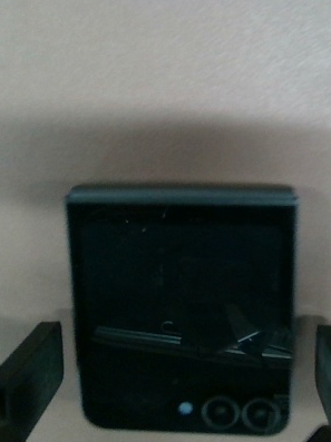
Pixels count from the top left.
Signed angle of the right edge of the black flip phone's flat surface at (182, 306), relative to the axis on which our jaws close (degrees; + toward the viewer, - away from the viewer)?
4

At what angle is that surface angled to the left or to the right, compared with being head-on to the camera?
Left by 9 degrees.

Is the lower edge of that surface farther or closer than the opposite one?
Farther.

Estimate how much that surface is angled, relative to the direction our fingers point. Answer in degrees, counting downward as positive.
3

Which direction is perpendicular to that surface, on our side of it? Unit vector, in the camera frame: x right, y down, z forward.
(-0.19, 0.26, -0.95)

